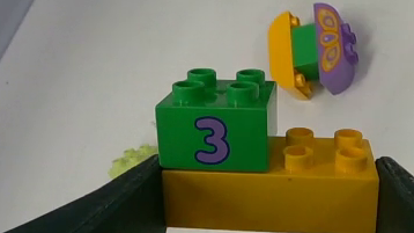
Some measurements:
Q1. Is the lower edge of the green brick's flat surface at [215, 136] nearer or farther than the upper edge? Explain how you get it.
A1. Normal (right, down, forward): (-0.23, 0.31, -0.92)
Result: farther

